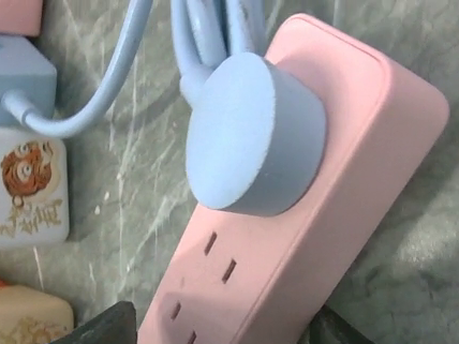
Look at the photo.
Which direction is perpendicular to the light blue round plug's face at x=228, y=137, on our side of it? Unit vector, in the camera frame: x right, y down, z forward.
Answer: x=-0.77, y=-0.18, z=-0.62
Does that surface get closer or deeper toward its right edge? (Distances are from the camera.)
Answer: closer
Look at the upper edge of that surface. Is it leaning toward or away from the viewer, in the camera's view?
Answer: away
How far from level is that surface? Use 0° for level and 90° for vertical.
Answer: 13 degrees
